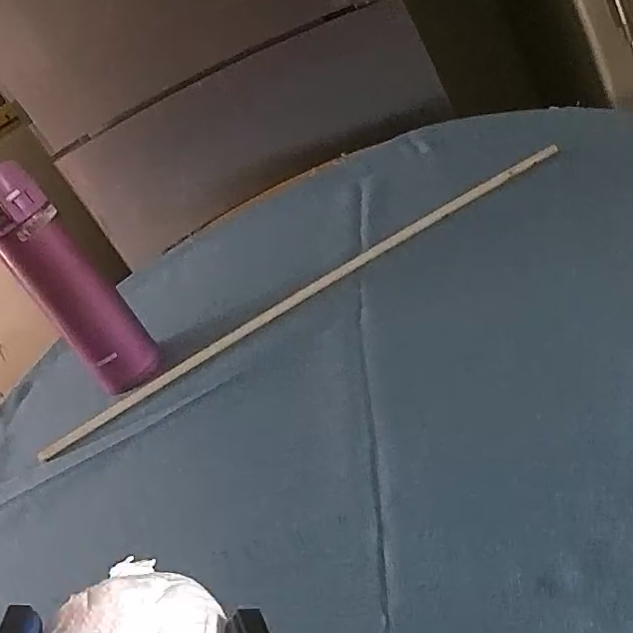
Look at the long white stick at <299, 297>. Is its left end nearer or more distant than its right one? Nearer.
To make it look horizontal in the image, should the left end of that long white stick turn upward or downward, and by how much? Turn it up by 31 degrees.
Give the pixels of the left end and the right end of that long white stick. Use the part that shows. <39, 459> and <557, 146>
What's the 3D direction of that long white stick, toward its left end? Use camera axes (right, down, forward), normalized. x=-0.85, y=0.51, z=-0.14
